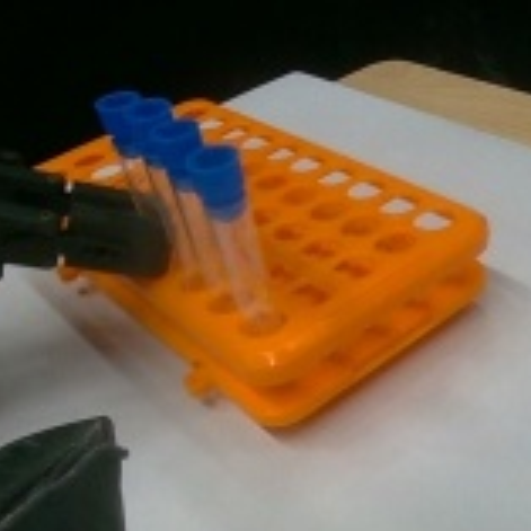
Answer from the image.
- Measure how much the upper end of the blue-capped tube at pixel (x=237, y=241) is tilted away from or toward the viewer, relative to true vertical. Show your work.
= Ends: upper (x=210, y=145); lower (x=262, y=332)
Axis, lower to upper (right, down, forward): (-0.17, -0.74, -0.65)
Up: (-0.24, -0.82, -0.52)
Result: 9° toward the viewer
